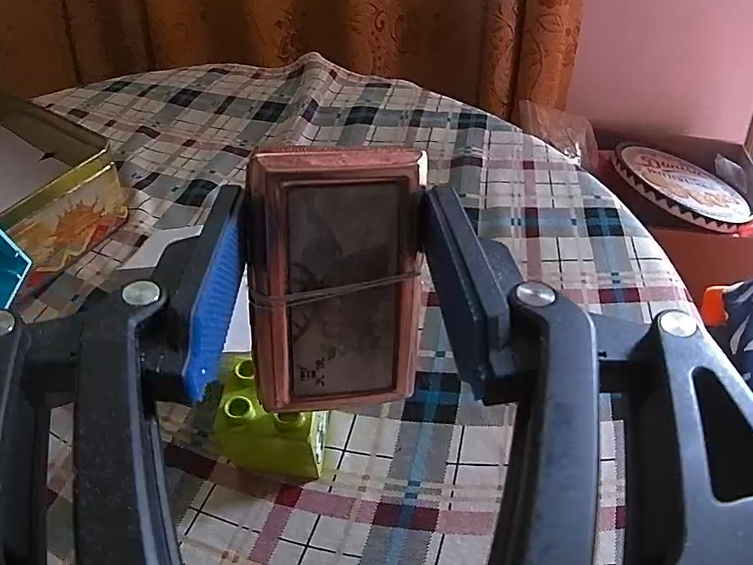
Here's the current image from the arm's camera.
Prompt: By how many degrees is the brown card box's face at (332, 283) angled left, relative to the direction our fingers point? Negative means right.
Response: -7

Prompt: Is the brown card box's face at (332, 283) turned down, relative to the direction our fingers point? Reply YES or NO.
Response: NO

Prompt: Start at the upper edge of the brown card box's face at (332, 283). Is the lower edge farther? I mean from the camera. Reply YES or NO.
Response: YES

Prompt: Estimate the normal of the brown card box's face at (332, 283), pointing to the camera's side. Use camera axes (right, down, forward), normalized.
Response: (0.20, 0.41, -0.89)

